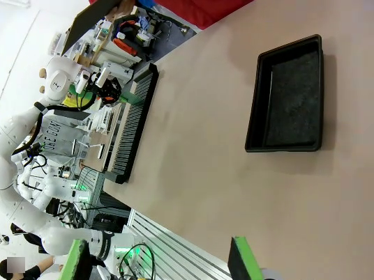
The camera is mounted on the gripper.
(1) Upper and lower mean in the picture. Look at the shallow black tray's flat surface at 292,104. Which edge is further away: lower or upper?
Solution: The upper edge.
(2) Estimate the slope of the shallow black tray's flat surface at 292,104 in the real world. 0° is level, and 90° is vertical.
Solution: 1 deg.
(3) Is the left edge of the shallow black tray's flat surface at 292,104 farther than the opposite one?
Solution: Yes.
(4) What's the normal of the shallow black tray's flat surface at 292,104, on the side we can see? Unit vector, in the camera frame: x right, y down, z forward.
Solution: x=-0.81, y=-0.32, z=-0.49
